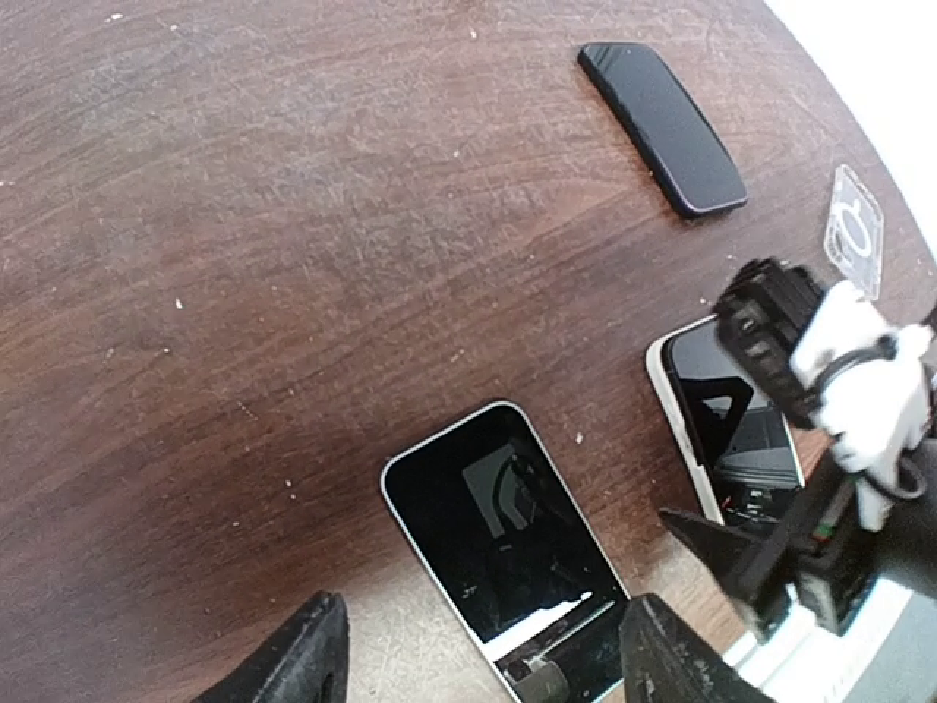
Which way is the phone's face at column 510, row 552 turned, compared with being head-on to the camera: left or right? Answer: right
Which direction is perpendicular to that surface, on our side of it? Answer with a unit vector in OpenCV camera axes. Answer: (0.24, -0.28, -0.93)
